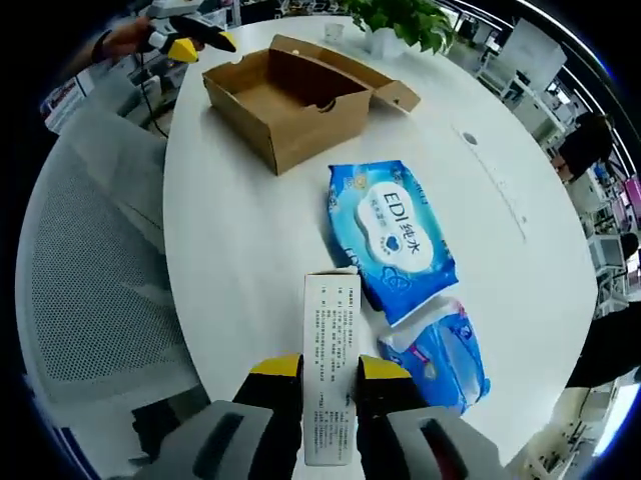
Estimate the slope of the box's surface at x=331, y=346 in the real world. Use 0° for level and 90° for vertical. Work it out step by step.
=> Normal (right, down, forward): x=-0.03, y=-0.32, z=-0.95
Up: x=0.04, y=-0.36, z=-0.93
Result: 5°
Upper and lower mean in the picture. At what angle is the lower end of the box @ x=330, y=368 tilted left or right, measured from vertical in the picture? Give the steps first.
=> Ends: lower x=327, y=465; upper x=332, y=267
Result: Left by 2°
